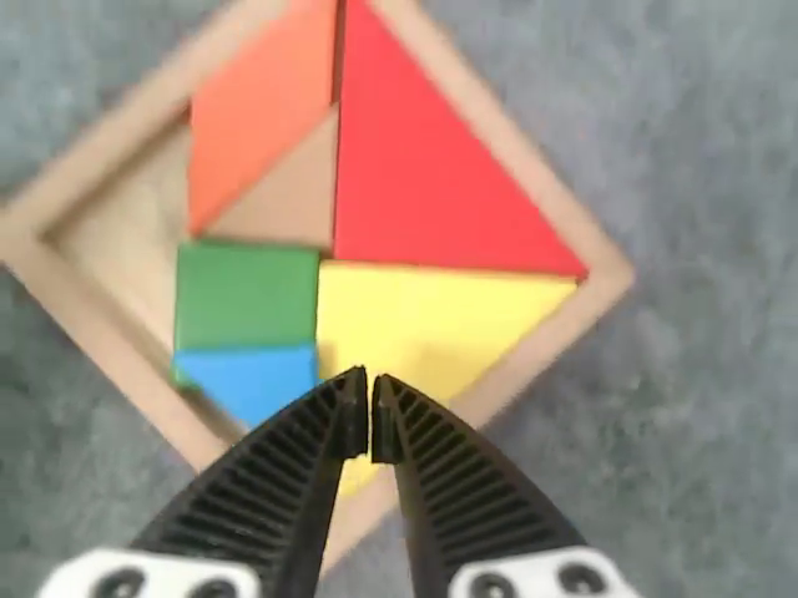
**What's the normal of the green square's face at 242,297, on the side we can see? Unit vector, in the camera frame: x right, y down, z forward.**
x=0.09, y=0.01, z=-1.00

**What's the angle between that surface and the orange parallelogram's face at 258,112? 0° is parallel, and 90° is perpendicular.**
2°

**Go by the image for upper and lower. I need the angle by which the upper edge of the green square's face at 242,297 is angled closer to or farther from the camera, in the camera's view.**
1° closer to the camera

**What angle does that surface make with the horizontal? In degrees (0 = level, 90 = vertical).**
2°

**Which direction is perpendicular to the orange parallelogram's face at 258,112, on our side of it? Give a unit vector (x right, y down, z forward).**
x=0.07, y=0.04, z=-1.00

